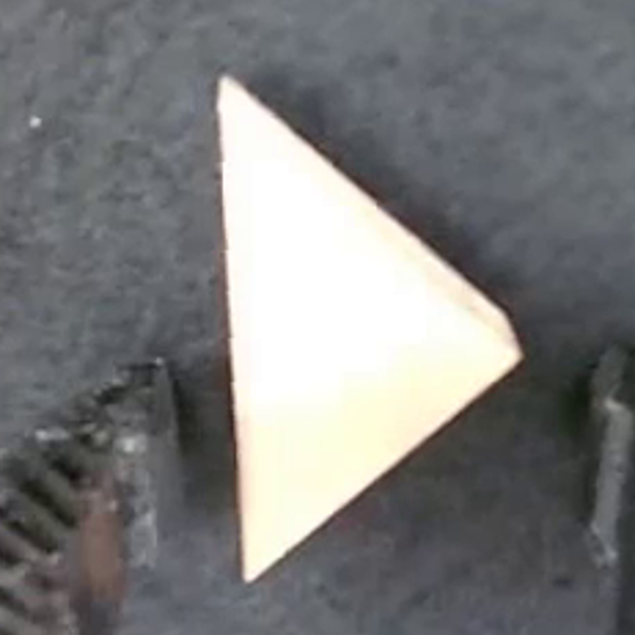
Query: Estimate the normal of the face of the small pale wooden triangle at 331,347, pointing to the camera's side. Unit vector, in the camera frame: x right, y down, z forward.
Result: (0.02, 0.49, -0.87)
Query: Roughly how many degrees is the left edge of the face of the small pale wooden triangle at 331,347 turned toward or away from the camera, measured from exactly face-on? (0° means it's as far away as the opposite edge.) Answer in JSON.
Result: {"direction": "toward", "degrees": 2}
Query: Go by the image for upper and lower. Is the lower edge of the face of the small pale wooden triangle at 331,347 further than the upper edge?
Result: yes
